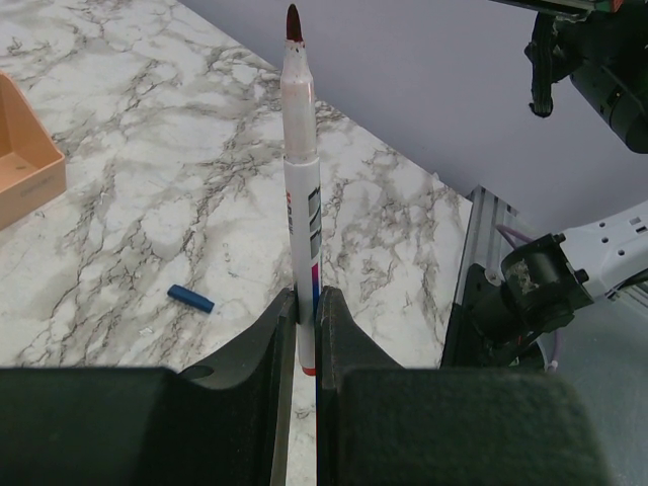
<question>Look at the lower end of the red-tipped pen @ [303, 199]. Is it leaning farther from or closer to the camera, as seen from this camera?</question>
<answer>Farther</answer>
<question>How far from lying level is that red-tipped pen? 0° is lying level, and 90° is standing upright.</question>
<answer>60 degrees</answer>
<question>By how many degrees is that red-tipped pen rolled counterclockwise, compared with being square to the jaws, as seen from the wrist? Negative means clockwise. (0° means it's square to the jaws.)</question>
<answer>0</answer>
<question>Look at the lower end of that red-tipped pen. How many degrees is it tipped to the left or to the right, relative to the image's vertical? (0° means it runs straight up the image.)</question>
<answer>Right by 3 degrees</answer>
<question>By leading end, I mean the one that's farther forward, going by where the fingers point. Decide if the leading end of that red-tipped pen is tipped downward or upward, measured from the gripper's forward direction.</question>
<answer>Up</answer>
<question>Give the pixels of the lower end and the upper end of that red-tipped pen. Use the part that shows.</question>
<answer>[311, 376] and [294, 4]</answer>
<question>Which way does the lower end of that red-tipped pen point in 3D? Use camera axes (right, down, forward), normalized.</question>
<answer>[0.01, 0.82, 0.57]</answer>
